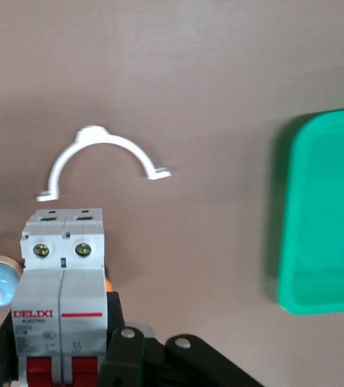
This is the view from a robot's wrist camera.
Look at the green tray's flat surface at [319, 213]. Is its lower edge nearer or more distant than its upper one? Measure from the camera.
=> more distant
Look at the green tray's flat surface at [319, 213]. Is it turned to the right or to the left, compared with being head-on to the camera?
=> to the right
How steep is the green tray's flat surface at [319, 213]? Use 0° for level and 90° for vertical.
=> 0°
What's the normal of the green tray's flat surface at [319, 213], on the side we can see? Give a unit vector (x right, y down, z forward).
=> x=0.24, y=0.35, z=-0.91
